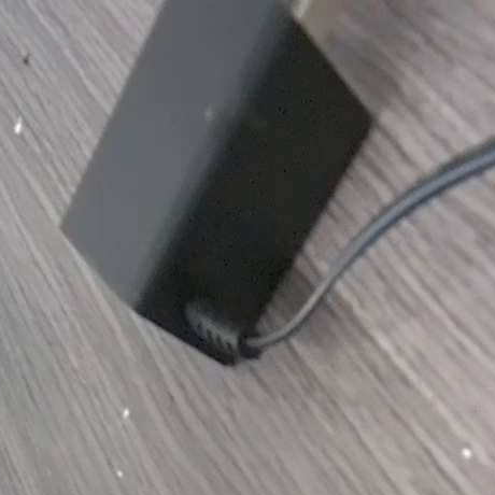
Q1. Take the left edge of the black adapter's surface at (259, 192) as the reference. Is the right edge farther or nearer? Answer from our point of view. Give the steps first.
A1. Normal (right, down, forward): (0.49, 0.29, -0.82)
Result: farther

